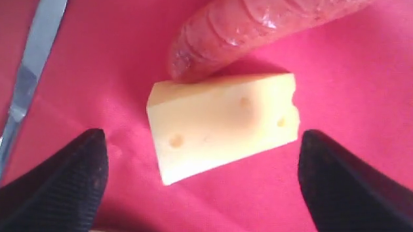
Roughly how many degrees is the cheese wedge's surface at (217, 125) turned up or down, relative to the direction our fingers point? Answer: up by 20 degrees
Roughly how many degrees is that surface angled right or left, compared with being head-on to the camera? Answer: right by 26 degrees
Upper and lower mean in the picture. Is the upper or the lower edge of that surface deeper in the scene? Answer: lower
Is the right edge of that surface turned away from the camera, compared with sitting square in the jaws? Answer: yep
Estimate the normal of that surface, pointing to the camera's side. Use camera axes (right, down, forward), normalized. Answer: x=0.40, y=0.16, z=-0.90
